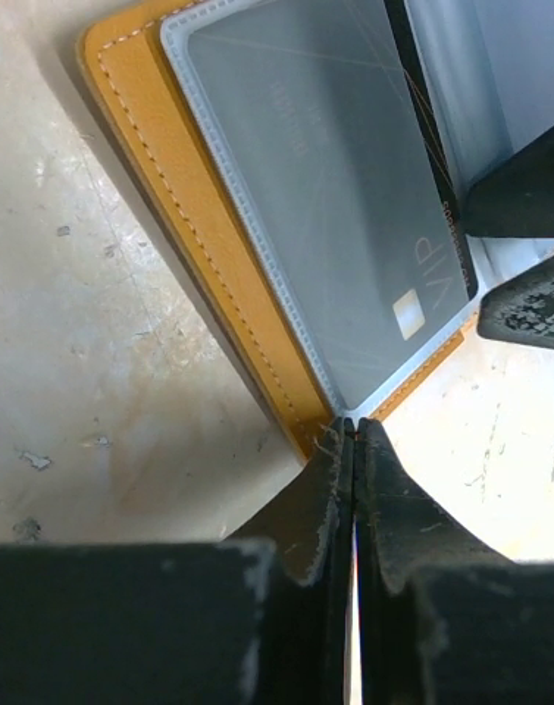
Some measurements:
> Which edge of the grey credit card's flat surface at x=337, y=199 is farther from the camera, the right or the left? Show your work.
Normal (right, down, forward): (0.54, 0.16, -0.83)
Result: Right
